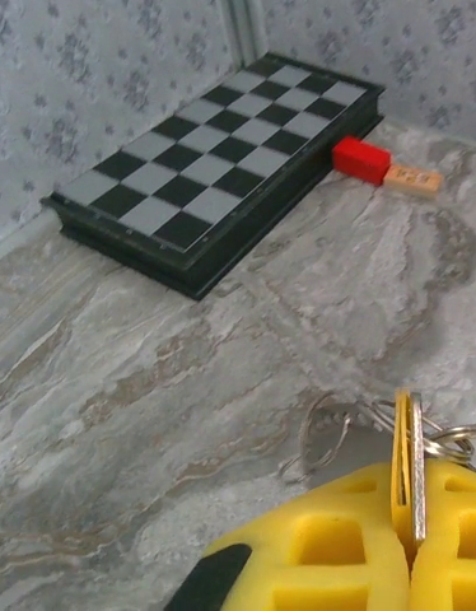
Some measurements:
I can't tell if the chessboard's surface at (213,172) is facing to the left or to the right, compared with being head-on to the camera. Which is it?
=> Left
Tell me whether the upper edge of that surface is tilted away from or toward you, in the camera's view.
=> Away
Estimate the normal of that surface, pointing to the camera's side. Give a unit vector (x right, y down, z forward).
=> (-0.20, -0.62, -0.76)
